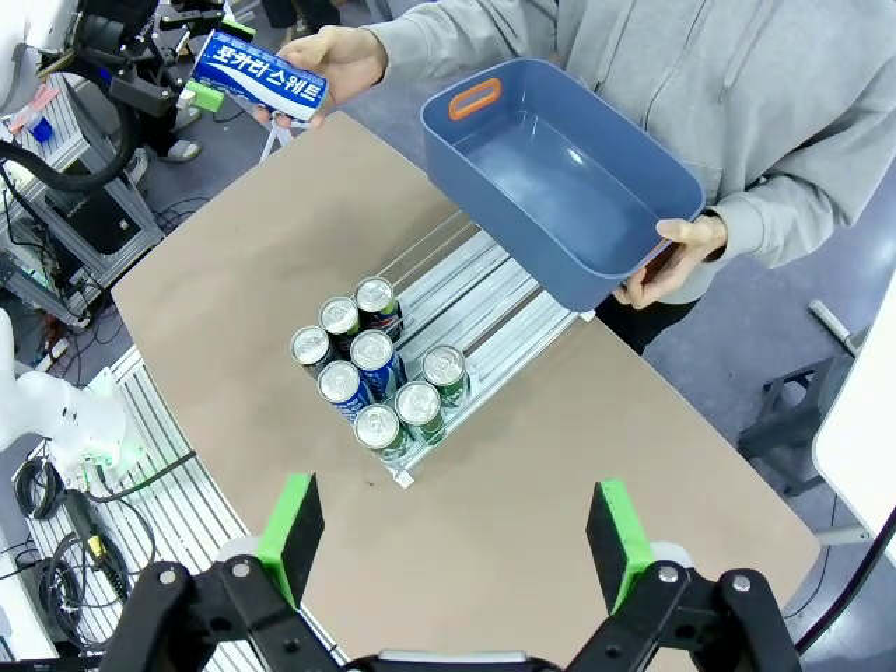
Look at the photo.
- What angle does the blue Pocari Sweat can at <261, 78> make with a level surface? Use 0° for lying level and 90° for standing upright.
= 42 degrees
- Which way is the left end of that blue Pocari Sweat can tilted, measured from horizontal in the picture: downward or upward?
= Upward
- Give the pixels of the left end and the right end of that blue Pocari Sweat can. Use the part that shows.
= <200, 54> and <321, 104>
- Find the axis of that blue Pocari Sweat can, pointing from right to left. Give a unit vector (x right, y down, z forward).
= (-0.78, -0.25, -0.57)
